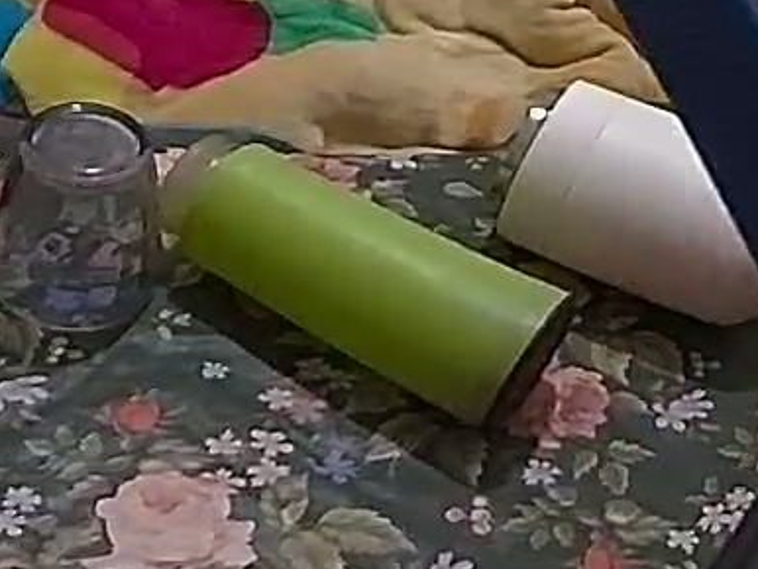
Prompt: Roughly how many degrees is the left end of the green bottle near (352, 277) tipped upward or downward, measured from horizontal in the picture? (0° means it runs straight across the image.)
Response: Upward by 29 deg

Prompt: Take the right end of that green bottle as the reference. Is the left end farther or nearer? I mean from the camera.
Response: Farther

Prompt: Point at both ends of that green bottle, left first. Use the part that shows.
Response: (170, 167) and (539, 375)

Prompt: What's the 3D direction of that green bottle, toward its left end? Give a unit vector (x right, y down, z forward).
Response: (-0.81, -0.51, 0.29)

